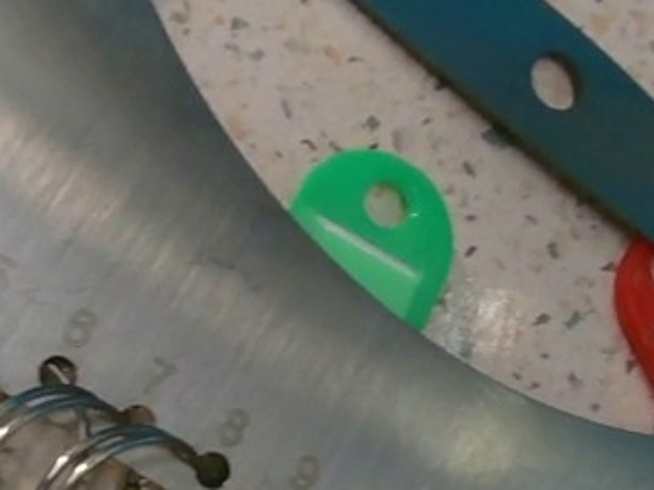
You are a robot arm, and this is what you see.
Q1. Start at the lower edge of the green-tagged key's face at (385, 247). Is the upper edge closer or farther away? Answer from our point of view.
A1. Farther away

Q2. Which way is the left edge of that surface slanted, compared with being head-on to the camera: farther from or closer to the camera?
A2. Closer

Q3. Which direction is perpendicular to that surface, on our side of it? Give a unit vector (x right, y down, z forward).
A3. [0.39, -0.18, -0.90]

